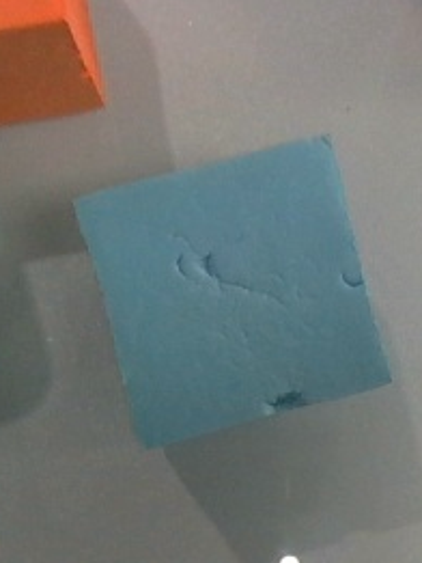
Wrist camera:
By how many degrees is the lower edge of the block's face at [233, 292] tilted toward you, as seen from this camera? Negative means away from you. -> 10
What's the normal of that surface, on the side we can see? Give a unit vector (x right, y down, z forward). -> x=-0.01, y=-0.18, z=-0.98
